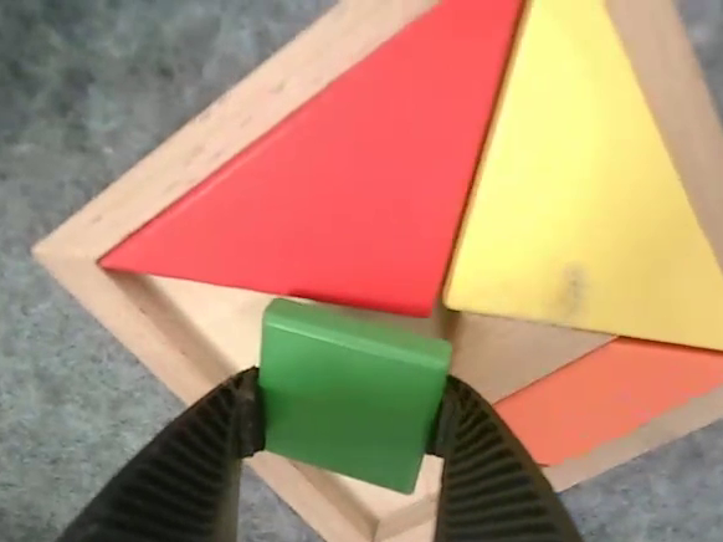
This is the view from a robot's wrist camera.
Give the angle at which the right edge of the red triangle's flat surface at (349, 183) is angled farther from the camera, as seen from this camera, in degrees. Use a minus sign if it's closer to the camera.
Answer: 1
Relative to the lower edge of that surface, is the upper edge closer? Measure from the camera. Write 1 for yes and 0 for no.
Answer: 1
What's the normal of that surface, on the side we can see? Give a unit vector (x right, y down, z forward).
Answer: [0.03, 0.38, -0.92]
